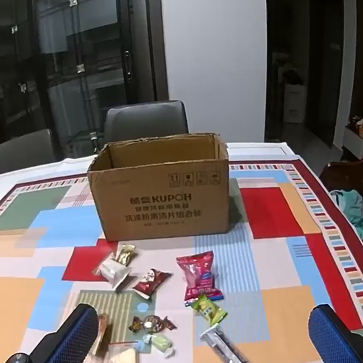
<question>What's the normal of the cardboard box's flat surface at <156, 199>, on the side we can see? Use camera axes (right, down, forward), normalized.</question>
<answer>[-0.01, 0.47, -0.88]</answer>
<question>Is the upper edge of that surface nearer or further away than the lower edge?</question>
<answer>Nearer.</answer>
